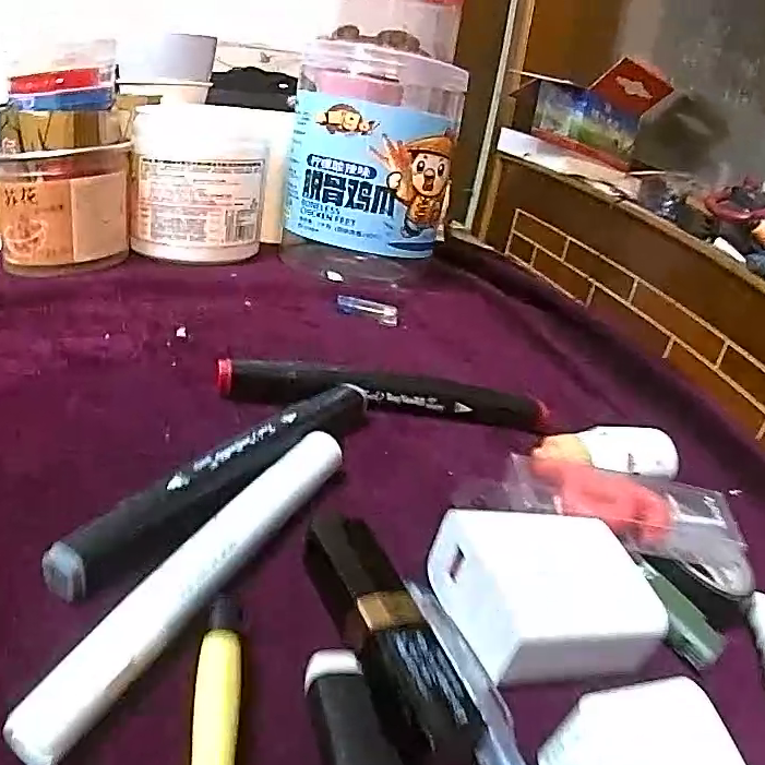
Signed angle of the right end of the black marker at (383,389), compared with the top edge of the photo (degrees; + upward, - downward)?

-8

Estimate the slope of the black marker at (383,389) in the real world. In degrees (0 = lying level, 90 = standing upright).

1 degree

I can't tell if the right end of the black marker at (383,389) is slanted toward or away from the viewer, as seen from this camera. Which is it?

away

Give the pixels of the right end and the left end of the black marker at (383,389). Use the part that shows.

(547,420) and (217,374)

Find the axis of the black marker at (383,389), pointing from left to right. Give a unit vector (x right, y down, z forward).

(0.93, 0.11, 0.34)

